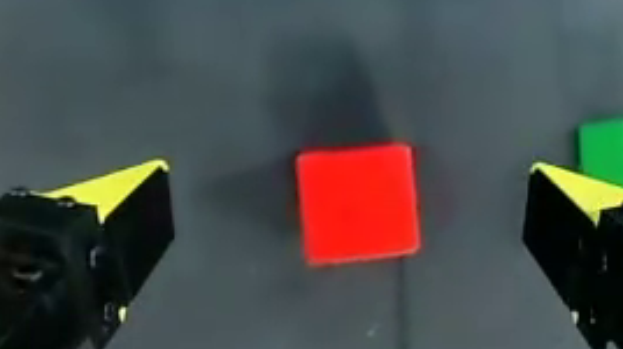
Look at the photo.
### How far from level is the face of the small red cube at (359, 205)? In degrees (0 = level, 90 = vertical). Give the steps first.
Normal (right, down, forward): (0.00, 0.10, -1.00)
Up: (0.02, 0.09, -1.00)
Result: 1°

